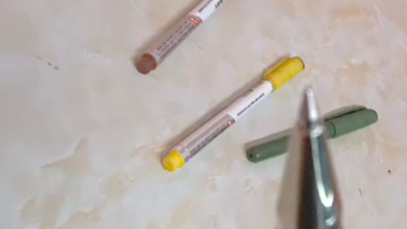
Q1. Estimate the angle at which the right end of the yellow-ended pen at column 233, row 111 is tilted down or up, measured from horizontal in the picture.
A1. up by 39°

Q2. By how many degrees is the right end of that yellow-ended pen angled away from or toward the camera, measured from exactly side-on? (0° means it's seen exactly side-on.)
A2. away by 42°

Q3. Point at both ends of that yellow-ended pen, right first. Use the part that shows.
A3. column 300, row 58 and column 164, row 167

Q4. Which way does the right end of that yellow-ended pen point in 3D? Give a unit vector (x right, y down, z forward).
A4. (0.64, -0.46, 0.62)

